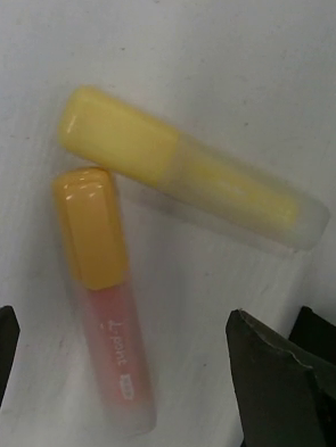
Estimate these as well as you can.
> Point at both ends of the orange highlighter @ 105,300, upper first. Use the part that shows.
76,170 and 136,434
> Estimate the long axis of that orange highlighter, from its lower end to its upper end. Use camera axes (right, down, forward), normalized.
[-0.16, -0.95, -0.28]
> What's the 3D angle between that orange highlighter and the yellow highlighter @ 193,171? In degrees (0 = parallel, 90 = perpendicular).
55 degrees
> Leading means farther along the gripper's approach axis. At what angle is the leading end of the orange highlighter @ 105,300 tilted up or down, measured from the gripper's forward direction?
61 degrees up
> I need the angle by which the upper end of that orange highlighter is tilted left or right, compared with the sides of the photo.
13 degrees left
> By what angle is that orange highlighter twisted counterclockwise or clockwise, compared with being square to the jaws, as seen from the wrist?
12 degrees counterclockwise
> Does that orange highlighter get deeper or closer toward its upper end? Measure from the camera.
closer
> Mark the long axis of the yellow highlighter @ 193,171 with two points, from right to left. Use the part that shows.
322,233 and 65,110
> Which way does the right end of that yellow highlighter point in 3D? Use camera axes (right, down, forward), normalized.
[0.86, 0.37, 0.34]
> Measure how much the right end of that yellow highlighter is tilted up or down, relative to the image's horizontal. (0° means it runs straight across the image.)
26 degrees down
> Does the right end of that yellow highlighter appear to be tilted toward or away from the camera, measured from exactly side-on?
away
